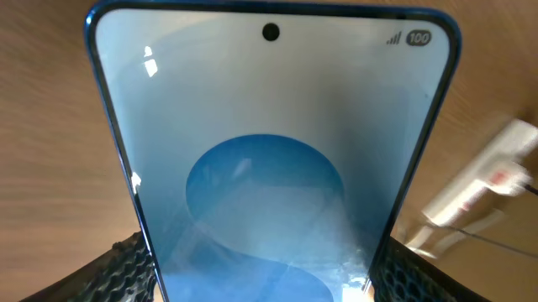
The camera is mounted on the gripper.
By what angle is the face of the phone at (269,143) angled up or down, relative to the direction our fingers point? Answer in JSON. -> {"direction": "down", "degrees": 4}
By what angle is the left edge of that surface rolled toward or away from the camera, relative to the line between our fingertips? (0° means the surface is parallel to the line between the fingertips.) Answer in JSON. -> {"direction": "away", "degrees": 1}
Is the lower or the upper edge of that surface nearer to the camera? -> Upper.
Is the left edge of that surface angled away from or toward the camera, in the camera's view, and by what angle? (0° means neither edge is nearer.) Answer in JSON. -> {"direction": "away", "degrees": 2}
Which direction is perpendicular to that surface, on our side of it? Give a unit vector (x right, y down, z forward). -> [-0.03, 0.50, -0.87]
